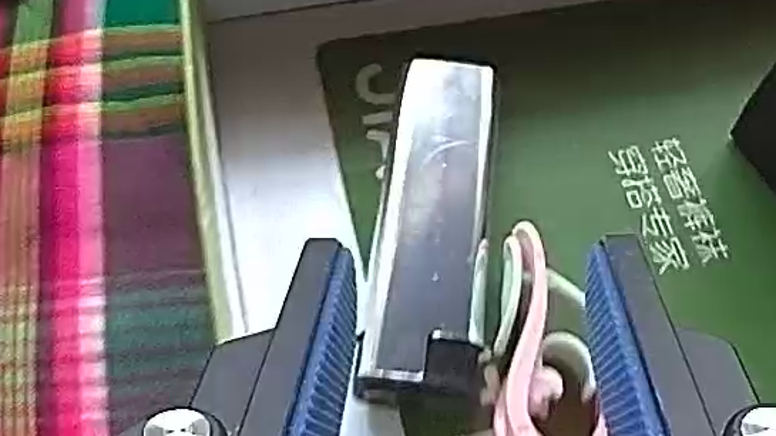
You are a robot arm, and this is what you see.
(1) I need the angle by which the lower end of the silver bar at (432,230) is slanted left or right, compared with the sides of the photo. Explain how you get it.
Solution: Ends: lower (414,399); upper (452,61)
Result: 6° left
